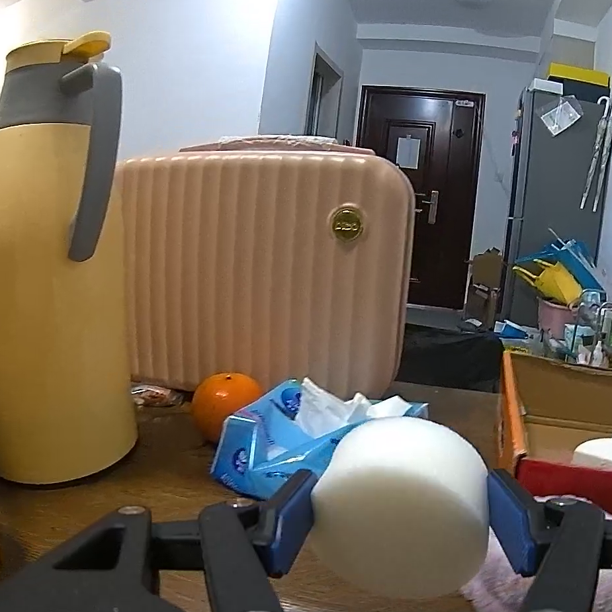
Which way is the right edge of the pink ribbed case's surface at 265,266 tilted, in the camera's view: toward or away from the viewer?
toward the viewer
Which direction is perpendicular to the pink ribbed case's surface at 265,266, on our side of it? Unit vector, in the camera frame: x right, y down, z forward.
[-0.25, 0.18, -0.95]
